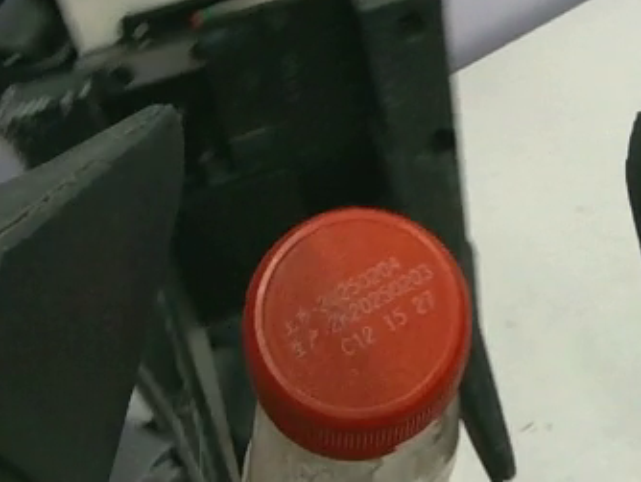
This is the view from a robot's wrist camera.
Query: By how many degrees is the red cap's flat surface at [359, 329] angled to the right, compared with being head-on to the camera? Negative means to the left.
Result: -1
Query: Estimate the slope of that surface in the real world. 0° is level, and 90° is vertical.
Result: 22 deg
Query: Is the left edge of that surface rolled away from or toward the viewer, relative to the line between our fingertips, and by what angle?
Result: toward by 2 deg
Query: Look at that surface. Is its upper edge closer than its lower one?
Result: no
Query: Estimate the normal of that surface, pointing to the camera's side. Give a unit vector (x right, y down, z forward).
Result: (-0.05, -0.38, -0.92)
